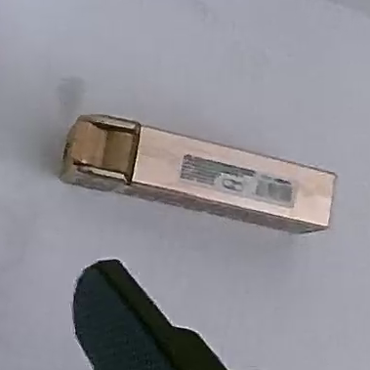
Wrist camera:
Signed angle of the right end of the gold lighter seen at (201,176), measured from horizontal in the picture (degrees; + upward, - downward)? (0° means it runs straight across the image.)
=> -14
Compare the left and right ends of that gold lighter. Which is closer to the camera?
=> left
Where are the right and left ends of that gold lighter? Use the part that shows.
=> (333,208) and (66,143)
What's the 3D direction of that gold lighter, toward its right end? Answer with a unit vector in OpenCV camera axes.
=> x=0.93, y=0.23, z=0.29
